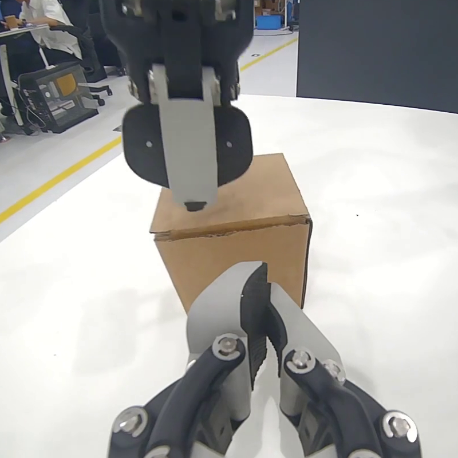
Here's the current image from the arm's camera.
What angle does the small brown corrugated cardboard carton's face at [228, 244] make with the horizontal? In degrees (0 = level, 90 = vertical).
79°

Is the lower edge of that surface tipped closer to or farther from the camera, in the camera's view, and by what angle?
30° farther

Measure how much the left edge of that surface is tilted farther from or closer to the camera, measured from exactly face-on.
1° farther

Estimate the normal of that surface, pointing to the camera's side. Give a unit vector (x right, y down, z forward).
(-0.01, 0.45, -0.89)

